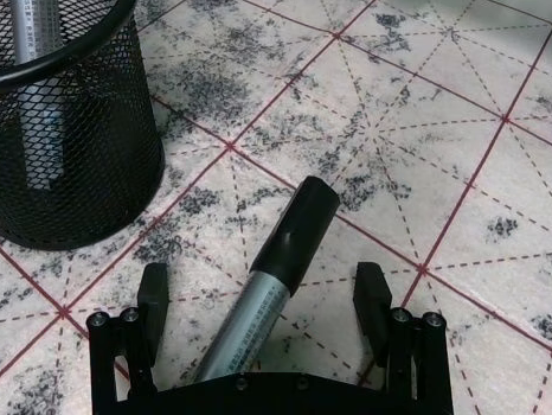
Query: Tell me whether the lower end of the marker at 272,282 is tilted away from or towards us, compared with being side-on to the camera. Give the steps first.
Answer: Ends: lower 209,391; upper 328,184
Axis, upper to lower (right, down, forward): x=-0.49, y=0.76, z=-0.43
Result: Towards us
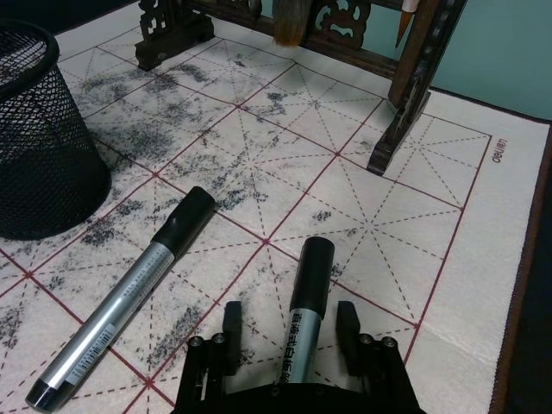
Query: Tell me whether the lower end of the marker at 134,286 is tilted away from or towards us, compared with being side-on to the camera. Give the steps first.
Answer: Ends: lower 36,409; upper 208,193
Axis, upper to lower (right, down, forward): x=-0.43, y=0.70, z=-0.58
Result: Towards us
